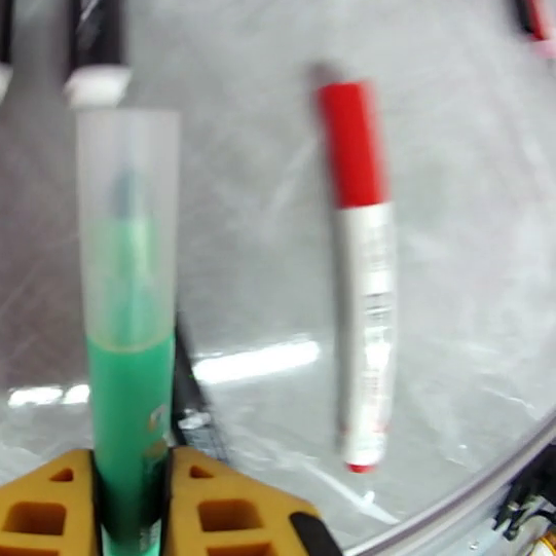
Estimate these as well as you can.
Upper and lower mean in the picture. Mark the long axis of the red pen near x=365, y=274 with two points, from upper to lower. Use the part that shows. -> x=337, y=77 and x=358, y=472
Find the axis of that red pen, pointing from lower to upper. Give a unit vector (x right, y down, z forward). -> x=-0.12, y=-0.95, z=-0.30
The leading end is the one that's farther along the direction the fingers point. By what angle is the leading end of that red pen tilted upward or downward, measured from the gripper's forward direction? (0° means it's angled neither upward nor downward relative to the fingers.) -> up by 74°
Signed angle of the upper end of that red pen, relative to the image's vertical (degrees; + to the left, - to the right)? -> 3
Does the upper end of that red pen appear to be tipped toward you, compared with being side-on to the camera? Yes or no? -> yes
